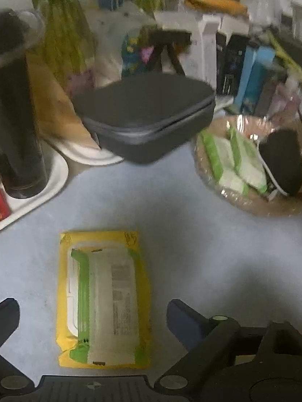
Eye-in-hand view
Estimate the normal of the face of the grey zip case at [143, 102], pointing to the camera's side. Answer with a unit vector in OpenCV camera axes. [0.03, -0.64, -0.77]
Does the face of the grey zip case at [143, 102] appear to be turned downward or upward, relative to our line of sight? Upward.
